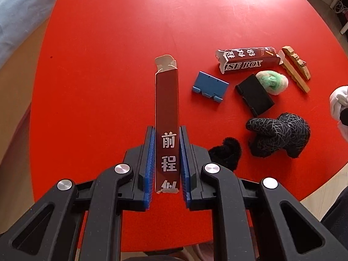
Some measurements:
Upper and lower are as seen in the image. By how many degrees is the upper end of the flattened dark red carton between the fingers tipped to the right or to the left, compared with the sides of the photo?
To the left by 1°.
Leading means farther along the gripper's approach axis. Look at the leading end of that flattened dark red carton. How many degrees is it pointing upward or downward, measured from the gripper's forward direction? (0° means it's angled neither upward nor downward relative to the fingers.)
Upward by 48°.
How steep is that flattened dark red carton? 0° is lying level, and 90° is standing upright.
2°.
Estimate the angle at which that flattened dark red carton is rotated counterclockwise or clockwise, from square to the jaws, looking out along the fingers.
Counterclockwise by 1°.
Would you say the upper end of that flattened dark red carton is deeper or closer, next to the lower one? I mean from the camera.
Deeper.
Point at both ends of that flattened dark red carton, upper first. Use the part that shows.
(166, 54) and (168, 194)
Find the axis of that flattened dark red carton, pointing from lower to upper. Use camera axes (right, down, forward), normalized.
[-0.03, -0.97, 0.23]
